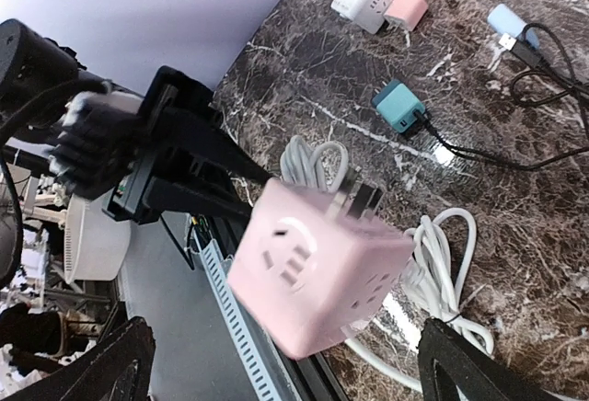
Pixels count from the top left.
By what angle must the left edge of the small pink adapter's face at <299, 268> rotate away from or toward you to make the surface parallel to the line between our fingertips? Turn it toward me by 42°
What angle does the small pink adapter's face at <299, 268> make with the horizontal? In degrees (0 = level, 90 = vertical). 6°
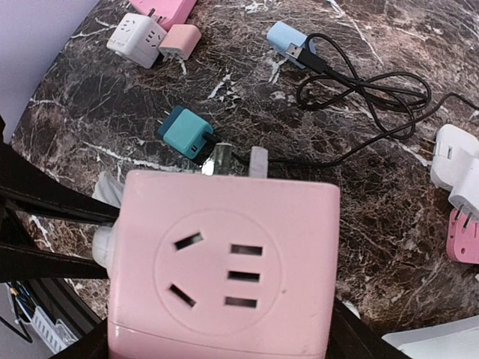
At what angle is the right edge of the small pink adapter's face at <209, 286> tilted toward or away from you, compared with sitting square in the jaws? Toward by 7°
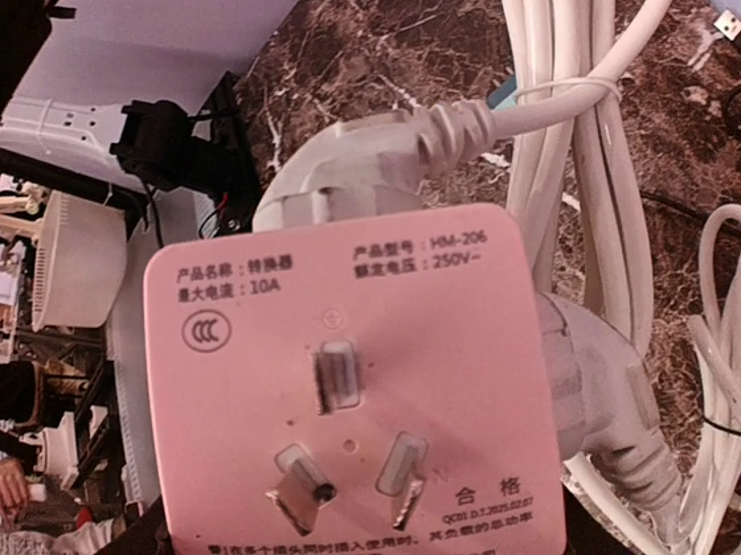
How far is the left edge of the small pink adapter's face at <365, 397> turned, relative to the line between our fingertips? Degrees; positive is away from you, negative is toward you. -1
